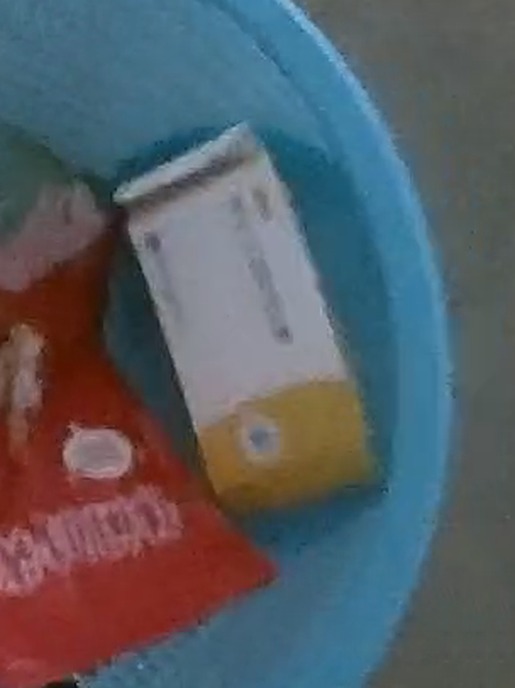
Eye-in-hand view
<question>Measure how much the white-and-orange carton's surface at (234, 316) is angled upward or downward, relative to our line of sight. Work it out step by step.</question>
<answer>Normal (right, down, forward): x=-0.24, y=-0.08, z=-0.97
Result: upward by 6°</answer>
